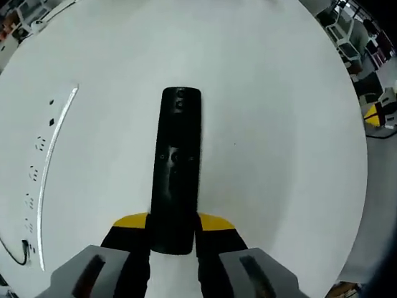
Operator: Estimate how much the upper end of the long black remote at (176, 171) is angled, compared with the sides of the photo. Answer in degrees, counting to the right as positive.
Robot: 5
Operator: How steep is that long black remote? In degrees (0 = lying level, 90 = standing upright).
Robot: 4 degrees.
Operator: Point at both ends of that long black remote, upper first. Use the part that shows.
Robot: (182, 87) and (168, 254)
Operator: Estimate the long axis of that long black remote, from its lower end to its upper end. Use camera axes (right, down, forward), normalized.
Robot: [0.06, -0.99, 0.12]
